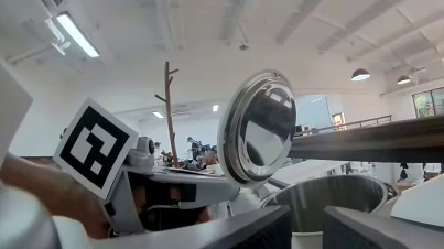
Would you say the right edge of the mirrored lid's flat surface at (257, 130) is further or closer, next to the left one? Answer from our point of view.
further
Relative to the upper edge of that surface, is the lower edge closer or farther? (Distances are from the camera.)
farther
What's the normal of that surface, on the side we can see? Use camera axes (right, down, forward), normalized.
(0.62, 0.21, -0.76)
